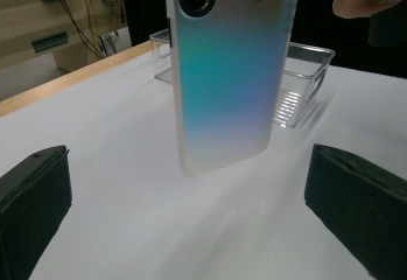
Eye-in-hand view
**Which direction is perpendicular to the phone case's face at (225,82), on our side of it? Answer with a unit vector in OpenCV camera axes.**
(0.45, 0.54, -0.71)

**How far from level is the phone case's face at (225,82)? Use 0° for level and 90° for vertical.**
86°.

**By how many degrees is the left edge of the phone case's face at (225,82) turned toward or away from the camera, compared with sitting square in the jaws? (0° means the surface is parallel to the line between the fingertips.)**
Toward by 19°.

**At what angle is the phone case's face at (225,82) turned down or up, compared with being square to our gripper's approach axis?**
Down by 17°.

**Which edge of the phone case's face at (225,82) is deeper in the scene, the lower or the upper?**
Lower.

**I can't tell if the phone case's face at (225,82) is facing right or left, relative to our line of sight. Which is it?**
Right.

